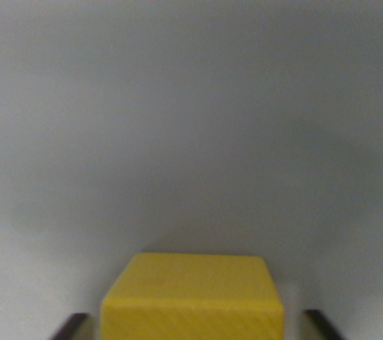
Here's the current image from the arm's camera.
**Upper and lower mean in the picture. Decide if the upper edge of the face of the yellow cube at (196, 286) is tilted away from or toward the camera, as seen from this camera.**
away

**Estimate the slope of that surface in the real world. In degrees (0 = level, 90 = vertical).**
89 deg

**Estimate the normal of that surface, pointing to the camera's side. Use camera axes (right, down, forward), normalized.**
x=0.04, y=-0.99, z=-0.09

